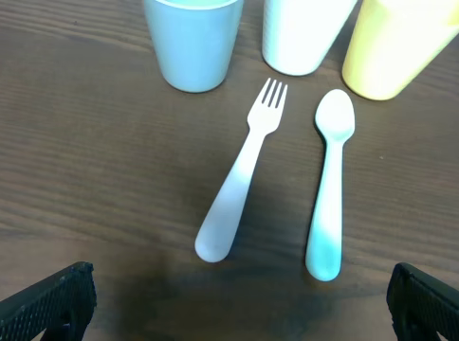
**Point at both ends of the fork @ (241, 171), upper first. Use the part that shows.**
(276, 80) and (206, 261)

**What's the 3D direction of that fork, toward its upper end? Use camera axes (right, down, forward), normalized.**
x=0.32, y=-0.79, z=0.53

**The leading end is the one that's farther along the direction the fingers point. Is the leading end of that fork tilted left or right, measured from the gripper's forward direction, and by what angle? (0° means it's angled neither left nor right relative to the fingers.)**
right by 20 degrees

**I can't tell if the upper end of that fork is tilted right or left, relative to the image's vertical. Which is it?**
right

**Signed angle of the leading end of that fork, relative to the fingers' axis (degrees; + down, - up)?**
-30

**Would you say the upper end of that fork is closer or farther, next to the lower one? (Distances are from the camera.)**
farther

